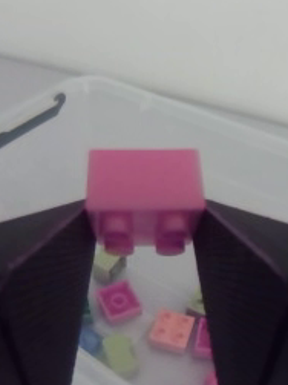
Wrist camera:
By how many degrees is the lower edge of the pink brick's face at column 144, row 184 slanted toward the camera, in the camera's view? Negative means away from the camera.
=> 24
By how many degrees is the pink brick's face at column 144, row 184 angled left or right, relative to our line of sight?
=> 0 degrees
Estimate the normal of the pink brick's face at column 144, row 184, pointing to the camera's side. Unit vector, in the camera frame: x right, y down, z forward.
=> (-0.01, -0.39, -0.92)
